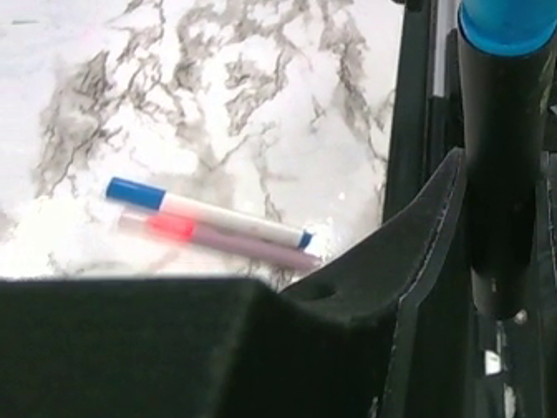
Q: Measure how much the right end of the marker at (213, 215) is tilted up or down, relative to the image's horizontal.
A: down by 15°
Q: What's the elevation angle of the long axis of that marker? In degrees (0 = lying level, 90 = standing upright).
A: 0°
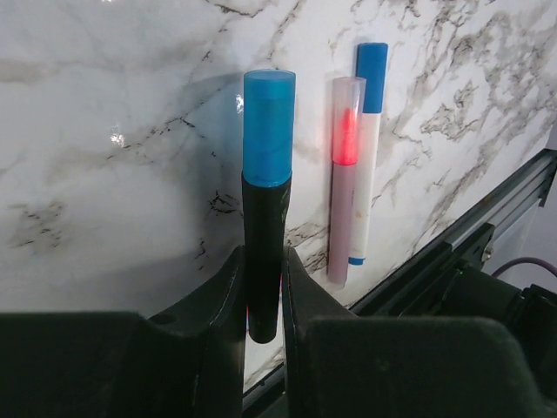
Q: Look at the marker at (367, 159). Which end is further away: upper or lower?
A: lower
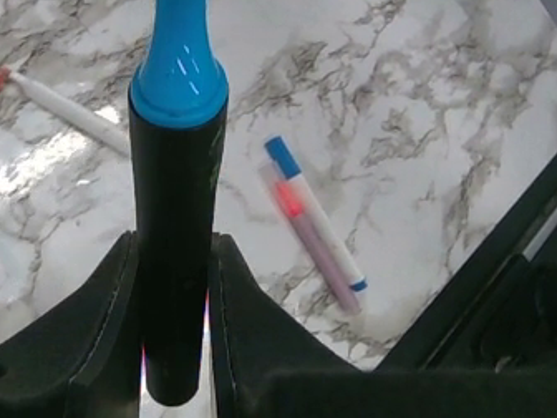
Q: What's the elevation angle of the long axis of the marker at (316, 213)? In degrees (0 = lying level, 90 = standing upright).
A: 1°
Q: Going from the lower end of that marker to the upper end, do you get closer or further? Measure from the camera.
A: closer
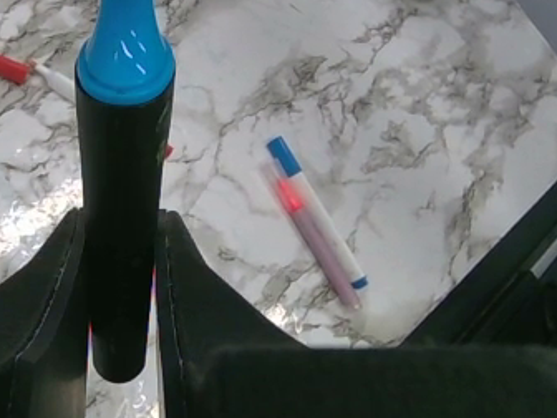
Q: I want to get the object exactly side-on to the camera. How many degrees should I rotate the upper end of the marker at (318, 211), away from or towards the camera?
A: turn it away from the camera by 3°
